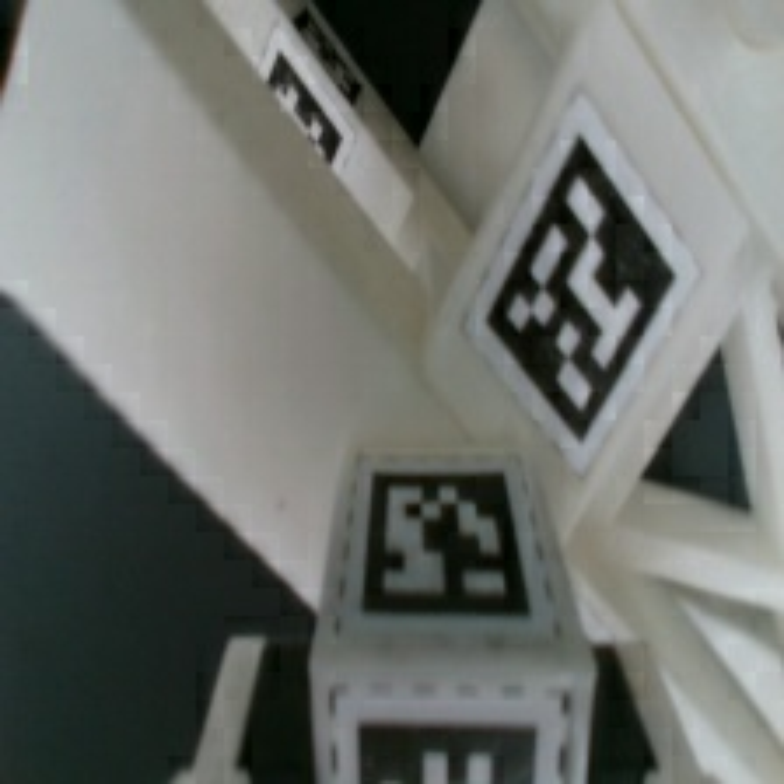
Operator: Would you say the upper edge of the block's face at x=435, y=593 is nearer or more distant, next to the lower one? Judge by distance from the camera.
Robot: more distant
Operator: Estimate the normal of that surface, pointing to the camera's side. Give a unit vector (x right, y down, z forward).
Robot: [-0.01, -0.89, -0.45]
